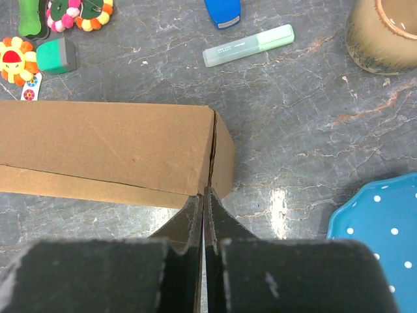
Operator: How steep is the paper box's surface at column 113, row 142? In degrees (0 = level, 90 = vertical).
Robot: 21 deg
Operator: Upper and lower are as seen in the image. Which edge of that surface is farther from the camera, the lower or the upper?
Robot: upper
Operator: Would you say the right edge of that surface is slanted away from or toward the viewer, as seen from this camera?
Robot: toward
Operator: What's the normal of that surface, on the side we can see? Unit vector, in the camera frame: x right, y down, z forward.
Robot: [-0.12, -0.42, -0.90]
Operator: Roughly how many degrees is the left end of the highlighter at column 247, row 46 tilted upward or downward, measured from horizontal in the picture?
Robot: down by 17 deg
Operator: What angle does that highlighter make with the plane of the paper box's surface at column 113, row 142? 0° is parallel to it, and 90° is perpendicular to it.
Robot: 8 deg
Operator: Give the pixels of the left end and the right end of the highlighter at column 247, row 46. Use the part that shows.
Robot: column 204, row 60 and column 293, row 32
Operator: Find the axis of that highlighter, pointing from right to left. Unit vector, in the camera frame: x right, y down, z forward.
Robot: [-0.96, 0.23, 0.18]
